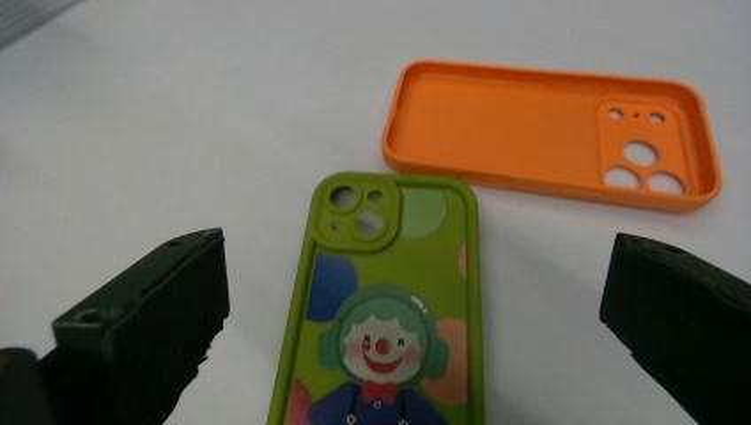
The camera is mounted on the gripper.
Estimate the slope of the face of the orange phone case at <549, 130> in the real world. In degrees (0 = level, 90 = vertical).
1 deg
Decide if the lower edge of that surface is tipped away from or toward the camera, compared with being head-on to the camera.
Toward
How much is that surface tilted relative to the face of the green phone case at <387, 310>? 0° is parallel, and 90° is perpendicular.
1 deg
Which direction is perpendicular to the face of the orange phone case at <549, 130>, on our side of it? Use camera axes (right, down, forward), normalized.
(-0.08, -0.47, -0.88)
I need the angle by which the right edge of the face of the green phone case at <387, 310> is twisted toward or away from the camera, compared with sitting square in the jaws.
4 deg toward
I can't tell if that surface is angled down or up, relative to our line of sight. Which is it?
Up
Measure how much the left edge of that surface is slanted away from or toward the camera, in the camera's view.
2 deg away
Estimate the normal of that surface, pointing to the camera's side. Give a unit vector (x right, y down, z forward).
(-0.06, -0.49, -0.87)
